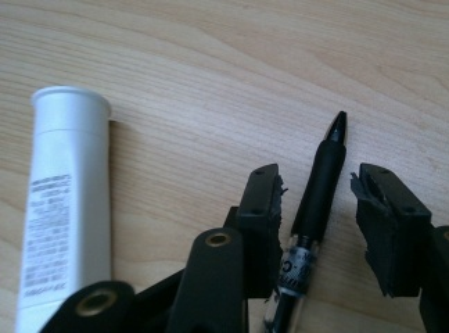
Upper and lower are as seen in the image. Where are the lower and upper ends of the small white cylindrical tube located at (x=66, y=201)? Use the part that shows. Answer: (x=58, y=326) and (x=73, y=87)
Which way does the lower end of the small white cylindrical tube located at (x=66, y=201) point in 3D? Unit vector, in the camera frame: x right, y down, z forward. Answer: (0.11, 0.93, -0.35)
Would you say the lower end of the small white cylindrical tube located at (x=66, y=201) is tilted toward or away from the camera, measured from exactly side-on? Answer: toward
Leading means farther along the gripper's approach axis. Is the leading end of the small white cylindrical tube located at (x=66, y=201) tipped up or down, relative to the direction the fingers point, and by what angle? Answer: up by 53 degrees
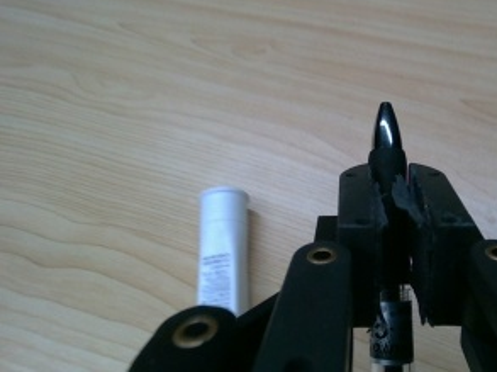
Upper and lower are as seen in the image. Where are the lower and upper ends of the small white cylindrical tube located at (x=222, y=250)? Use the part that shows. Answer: (x=221, y=317) and (x=223, y=187)
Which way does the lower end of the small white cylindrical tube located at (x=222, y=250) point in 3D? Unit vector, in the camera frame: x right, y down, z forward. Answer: (0.02, 0.88, -0.47)
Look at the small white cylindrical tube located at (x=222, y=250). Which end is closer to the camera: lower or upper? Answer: lower
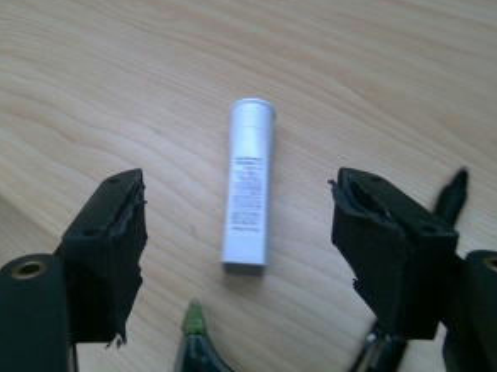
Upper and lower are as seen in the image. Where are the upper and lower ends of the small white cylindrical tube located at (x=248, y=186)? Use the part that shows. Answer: (x=254, y=99) and (x=241, y=273)
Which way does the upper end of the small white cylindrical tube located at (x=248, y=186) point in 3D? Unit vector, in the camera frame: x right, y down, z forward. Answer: (0.07, -0.88, 0.47)
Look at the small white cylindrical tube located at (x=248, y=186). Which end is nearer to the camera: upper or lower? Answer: lower
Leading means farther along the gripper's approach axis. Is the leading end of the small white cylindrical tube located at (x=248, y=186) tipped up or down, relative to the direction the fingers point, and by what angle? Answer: up by 42 degrees
